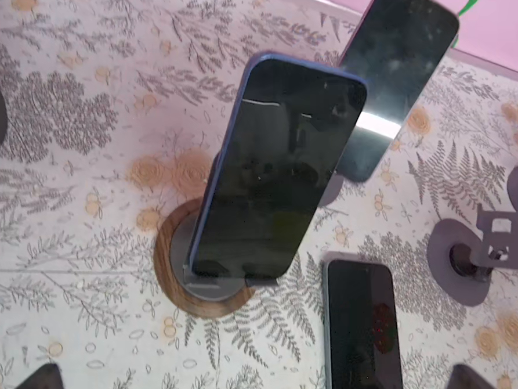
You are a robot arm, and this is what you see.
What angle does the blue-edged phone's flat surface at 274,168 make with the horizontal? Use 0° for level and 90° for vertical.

57°.

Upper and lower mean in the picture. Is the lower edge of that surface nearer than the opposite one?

No.

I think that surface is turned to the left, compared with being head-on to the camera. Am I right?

No.

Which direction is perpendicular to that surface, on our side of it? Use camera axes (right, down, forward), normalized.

[0.24, 0.61, -0.75]

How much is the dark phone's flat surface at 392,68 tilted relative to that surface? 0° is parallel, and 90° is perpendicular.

26°.

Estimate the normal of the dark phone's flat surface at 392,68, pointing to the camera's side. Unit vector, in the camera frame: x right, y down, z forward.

[-0.03, 0.31, -0.95]

